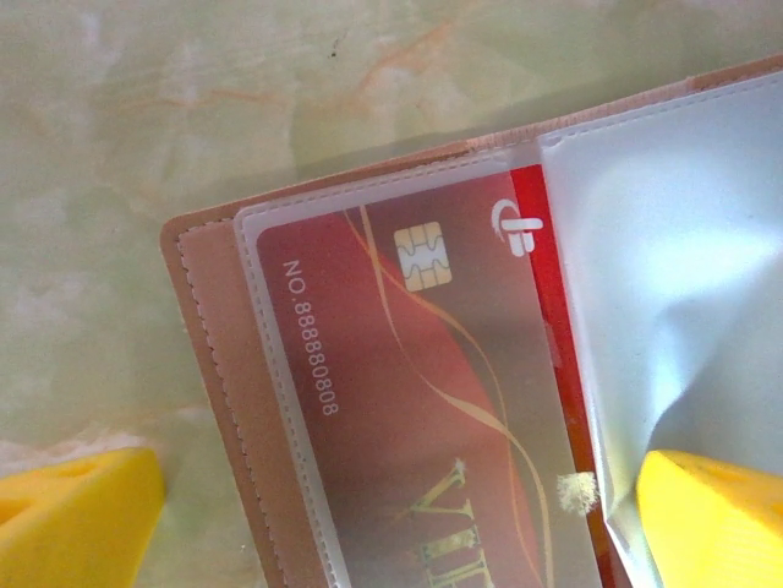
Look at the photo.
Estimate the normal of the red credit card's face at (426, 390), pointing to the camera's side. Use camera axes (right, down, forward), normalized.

[0.01, 0.04, -1.00]

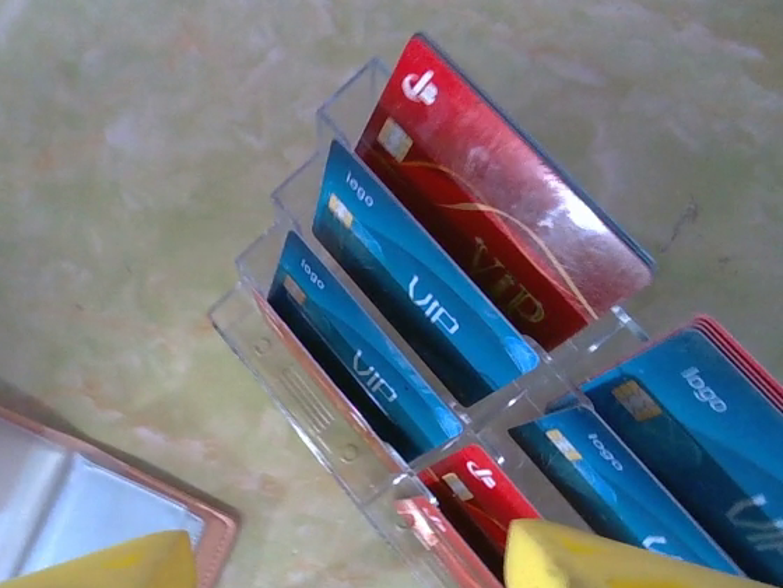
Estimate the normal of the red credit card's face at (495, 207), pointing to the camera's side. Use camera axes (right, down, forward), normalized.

[-0.64, 0.44, -0.63]

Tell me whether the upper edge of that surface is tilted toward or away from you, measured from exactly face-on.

toward me

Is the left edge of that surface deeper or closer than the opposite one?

deeper

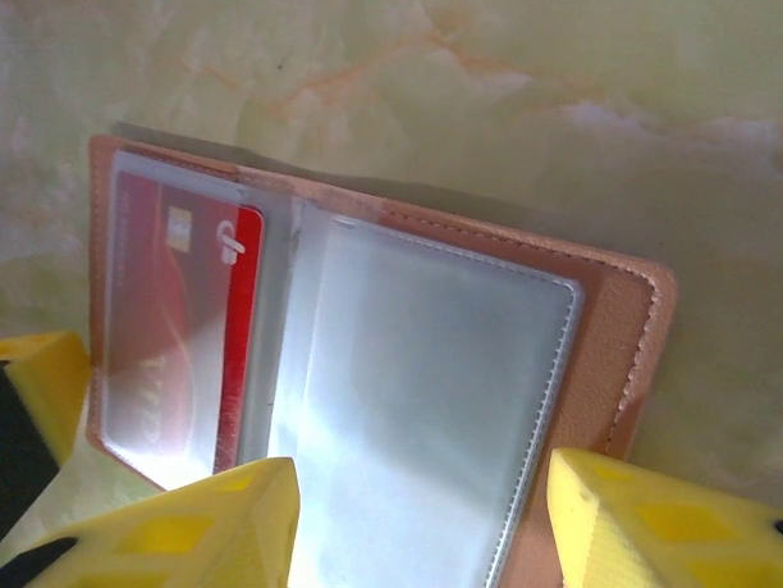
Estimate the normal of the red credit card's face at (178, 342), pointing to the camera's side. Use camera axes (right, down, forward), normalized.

[-0.47, 0.15, -0.87]

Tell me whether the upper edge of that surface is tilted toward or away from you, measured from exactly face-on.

toward me

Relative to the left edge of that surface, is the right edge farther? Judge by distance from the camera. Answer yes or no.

no

